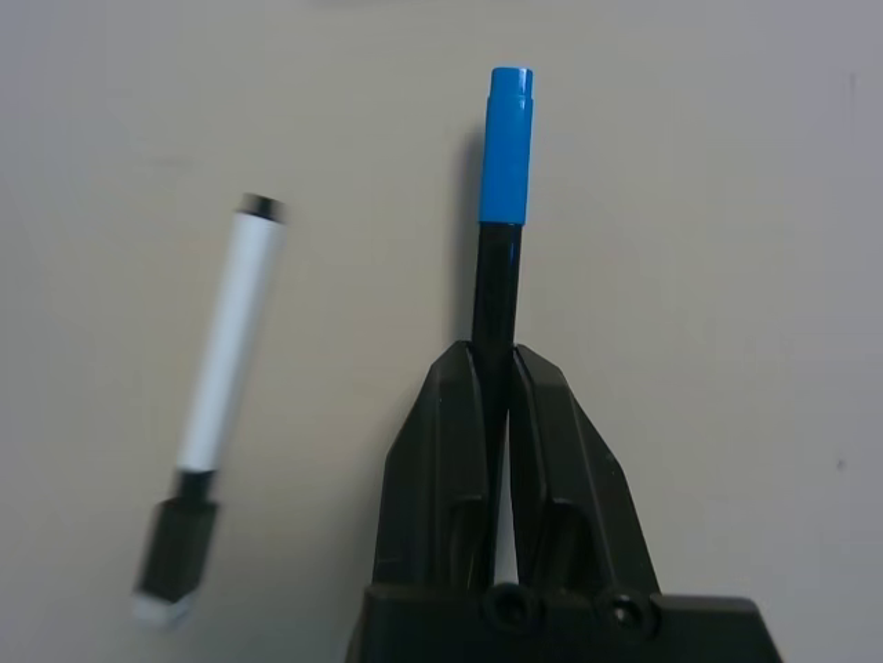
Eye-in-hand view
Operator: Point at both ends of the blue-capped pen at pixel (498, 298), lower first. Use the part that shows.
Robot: (489, 516) and (505, 68)
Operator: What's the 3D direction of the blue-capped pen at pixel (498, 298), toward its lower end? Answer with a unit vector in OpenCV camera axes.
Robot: x=-0.03, y=1.00, z=0.02
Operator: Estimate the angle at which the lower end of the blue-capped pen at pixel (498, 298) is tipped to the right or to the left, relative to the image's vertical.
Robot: To the left by 2°
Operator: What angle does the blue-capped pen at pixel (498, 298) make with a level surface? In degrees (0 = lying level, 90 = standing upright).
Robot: 1°
